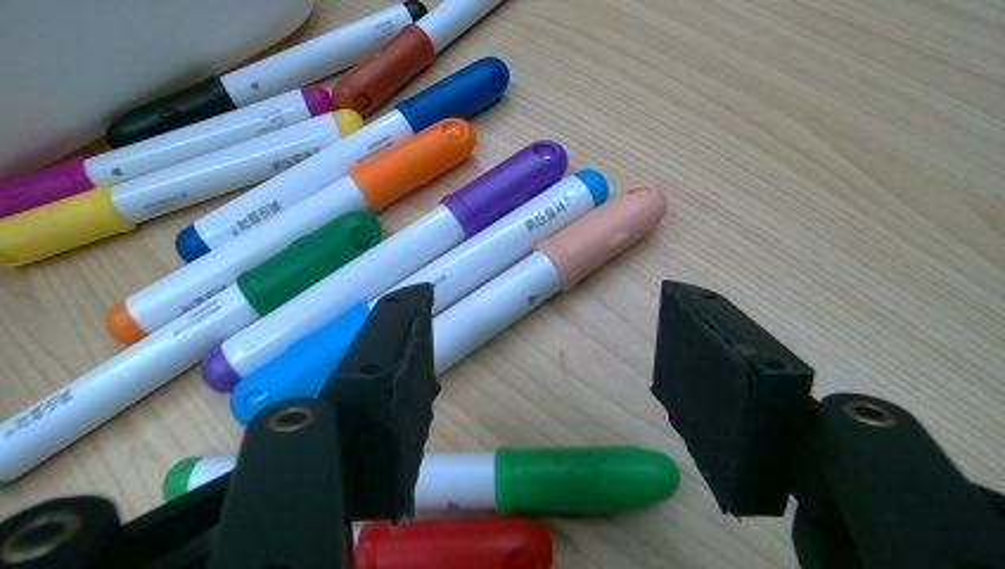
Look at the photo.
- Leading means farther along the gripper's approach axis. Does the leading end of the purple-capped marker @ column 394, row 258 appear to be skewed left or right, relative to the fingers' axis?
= right
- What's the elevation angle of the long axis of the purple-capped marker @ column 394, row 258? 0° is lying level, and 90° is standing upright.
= 2 deg
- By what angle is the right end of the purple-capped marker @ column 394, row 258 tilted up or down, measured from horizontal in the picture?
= 33 deg up
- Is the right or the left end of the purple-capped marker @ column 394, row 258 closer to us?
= left
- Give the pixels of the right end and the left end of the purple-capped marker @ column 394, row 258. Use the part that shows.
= column 564, row 150 and column 205, row 379
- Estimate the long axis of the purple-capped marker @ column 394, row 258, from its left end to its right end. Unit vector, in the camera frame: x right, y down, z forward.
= (0.79, -0.55, 0.28)
